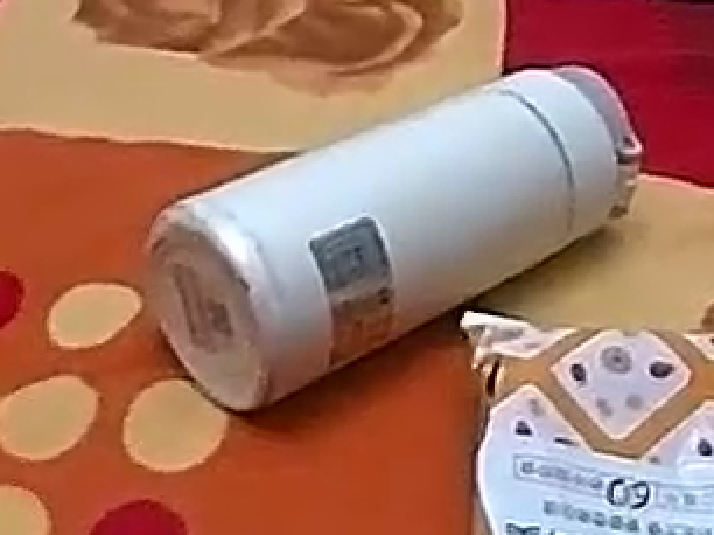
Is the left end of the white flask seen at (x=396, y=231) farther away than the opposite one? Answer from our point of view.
no
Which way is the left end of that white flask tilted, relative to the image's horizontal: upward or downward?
down
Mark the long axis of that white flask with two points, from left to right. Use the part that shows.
(x=164, y=342) and (x=629, y=119)
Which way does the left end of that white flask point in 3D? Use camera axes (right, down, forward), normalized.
[-0.75, 0.37, -0.54]
